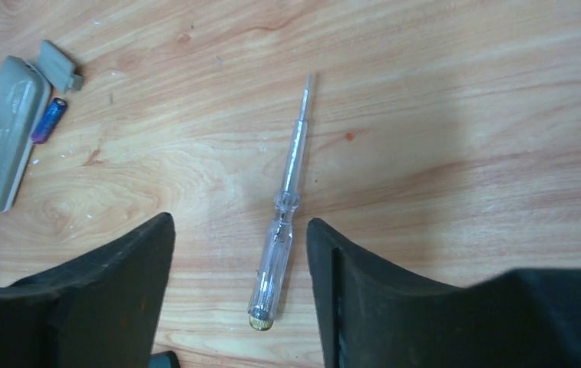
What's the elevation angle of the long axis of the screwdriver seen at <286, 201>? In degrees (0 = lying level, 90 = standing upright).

5 deg.

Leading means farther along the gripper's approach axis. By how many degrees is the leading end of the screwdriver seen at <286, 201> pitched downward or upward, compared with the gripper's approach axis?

Up by 44 deg.

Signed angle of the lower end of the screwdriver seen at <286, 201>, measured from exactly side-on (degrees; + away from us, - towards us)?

7

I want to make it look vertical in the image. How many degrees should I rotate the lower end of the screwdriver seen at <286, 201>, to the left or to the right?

Turn it right by 11 deg.

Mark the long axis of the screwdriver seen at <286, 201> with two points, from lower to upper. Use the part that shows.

<260, 330> and <311, 74>

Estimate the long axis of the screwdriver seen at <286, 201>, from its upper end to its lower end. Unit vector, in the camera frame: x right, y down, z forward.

[-0.20, 0.98, 0.05]

